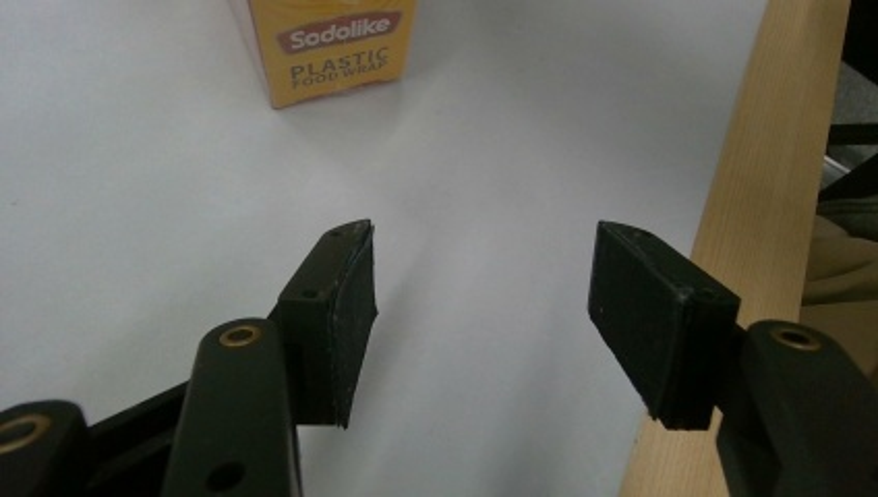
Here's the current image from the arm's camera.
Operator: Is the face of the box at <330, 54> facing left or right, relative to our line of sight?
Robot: right
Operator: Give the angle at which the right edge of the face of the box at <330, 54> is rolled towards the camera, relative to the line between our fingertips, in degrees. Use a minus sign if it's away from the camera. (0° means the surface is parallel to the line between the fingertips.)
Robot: -23
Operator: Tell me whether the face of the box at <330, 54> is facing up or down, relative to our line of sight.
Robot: down
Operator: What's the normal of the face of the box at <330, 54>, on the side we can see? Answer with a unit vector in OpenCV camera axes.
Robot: (0.40, 0.89, -0.23)
